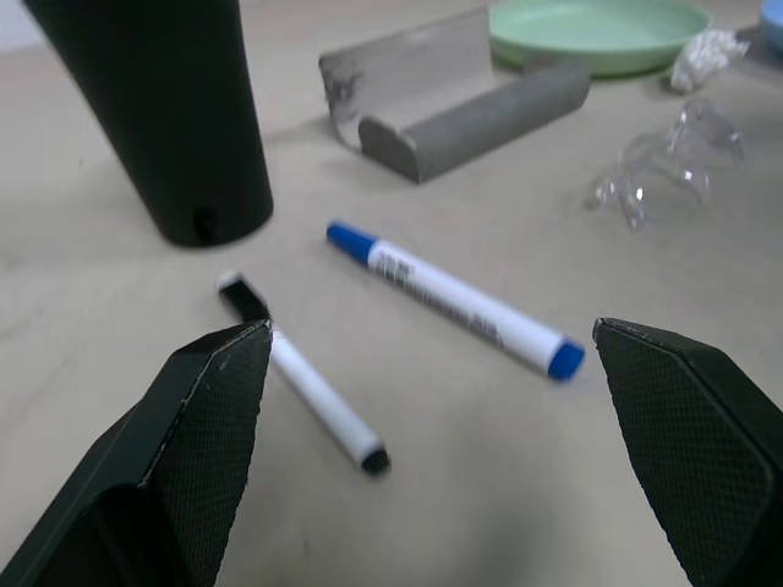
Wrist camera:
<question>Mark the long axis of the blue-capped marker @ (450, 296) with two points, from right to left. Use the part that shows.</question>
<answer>(577, 369) and (329, 227)</answer>
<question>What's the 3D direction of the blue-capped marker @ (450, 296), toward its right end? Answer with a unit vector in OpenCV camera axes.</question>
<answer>(0.71, 0.44, -0.55)</answer>
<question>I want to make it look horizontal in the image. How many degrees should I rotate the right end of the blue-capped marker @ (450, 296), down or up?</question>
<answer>Turn it 30° up</answer>
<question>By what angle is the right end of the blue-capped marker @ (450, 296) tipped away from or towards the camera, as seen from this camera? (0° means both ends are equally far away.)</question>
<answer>30° towards</answer>
